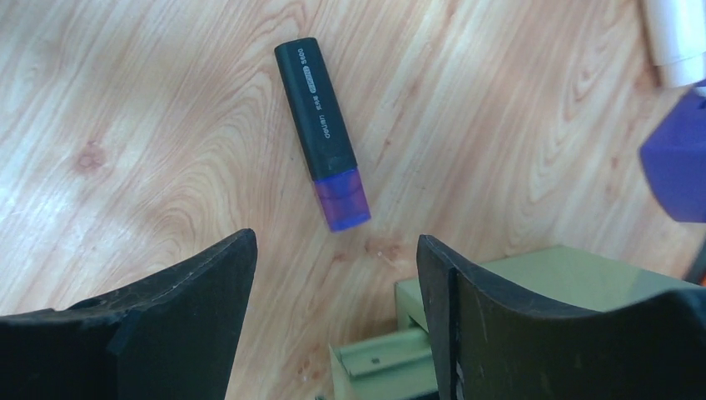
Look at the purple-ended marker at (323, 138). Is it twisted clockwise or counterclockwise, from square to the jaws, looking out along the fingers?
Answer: counterclockwise
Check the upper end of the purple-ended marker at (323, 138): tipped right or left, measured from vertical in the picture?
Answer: left
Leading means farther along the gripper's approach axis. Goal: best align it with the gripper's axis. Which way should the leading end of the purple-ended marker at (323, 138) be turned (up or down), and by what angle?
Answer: turn it down by 51 deg
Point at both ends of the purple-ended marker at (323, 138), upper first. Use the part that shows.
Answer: (292, 41) and (352, 227)
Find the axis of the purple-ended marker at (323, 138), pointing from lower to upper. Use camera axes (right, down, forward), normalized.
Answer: (-0.30, -0.94, -0.18)
